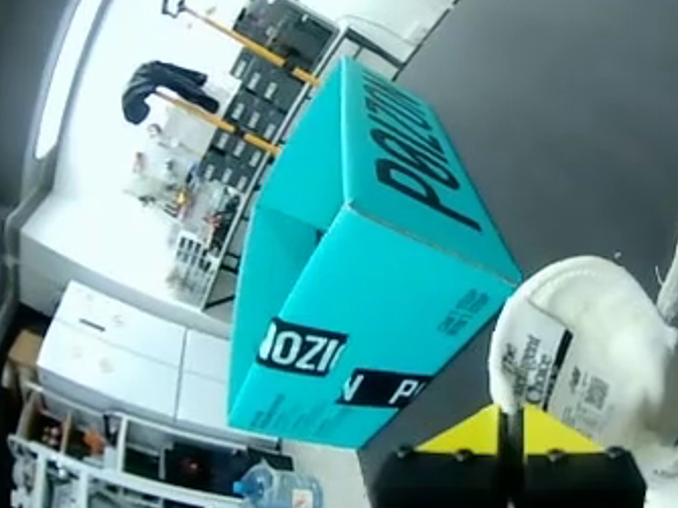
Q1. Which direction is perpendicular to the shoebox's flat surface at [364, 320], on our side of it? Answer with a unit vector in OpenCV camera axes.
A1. [0.07, 0.61, -0.79]

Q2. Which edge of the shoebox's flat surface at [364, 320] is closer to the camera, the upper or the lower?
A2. the upper edge

